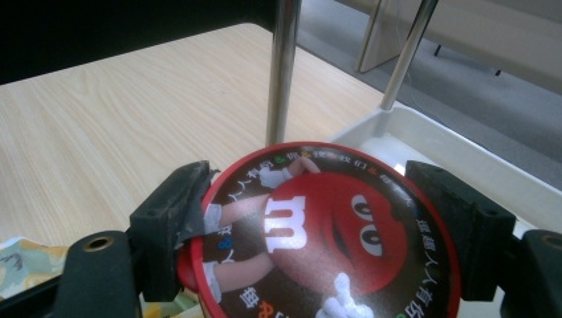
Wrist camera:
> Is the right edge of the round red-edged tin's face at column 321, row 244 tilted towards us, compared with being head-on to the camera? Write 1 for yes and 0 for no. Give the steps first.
Normal (right, down, forward): x=0.08, y=-0.63, z=-0.77
Result: 0
